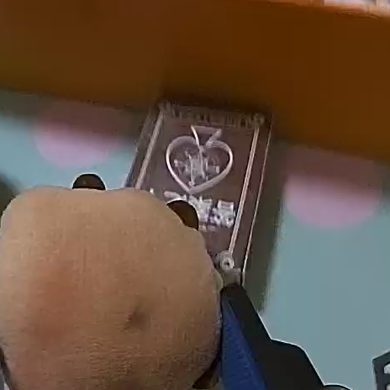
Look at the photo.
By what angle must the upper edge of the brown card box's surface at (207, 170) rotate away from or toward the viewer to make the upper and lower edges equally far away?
Turn it 31° toward the viewer.
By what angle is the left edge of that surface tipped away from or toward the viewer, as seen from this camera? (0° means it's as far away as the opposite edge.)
4° away.
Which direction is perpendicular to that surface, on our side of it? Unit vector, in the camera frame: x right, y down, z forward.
[-0.07, -0.47, -0.88]
